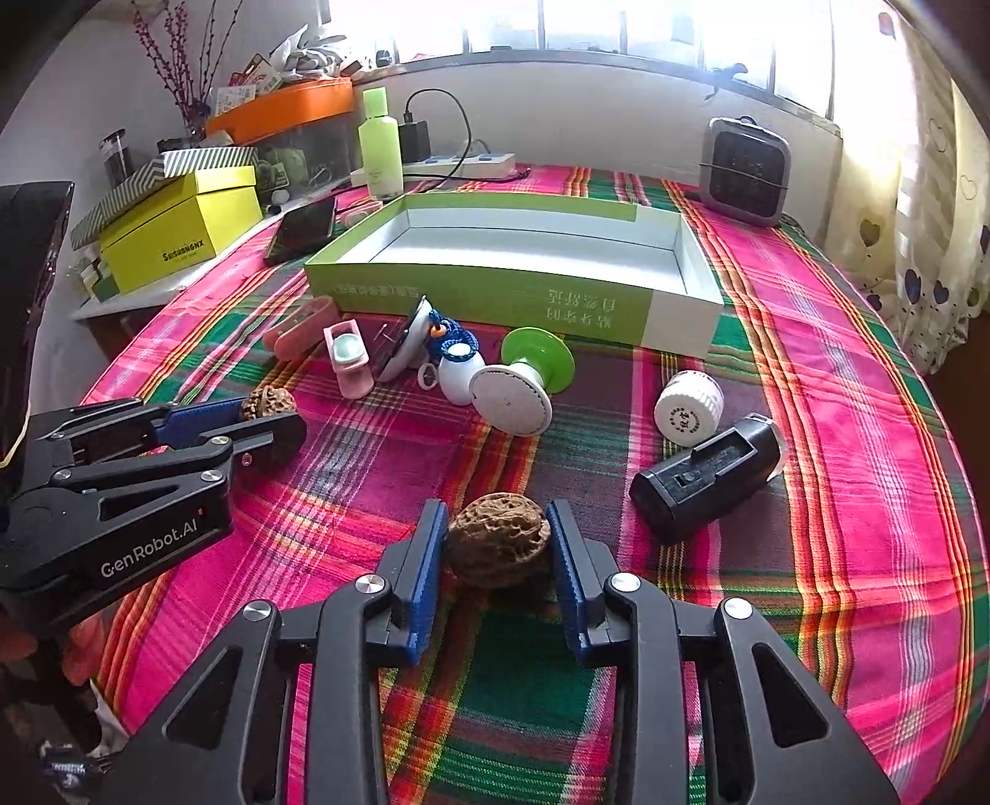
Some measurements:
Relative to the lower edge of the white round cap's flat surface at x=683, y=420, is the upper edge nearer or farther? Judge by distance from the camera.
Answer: Nearer
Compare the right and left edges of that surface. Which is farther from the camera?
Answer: Left
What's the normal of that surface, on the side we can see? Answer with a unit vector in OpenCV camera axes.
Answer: [-0.62, 0.52, -0.59]
